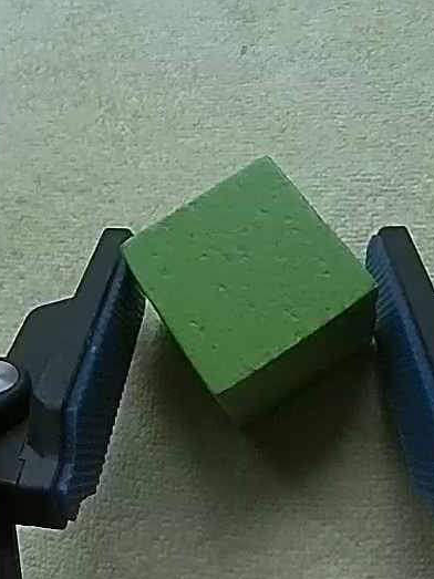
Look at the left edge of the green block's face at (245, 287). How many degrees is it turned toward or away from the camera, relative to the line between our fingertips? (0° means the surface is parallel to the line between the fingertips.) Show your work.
Normal (right, down, forward): (-0.15, -0.38, -0.91)
Line between the fingertips: (1.00, 0.01, -0.06)
Result: 6 deg away from the camera.
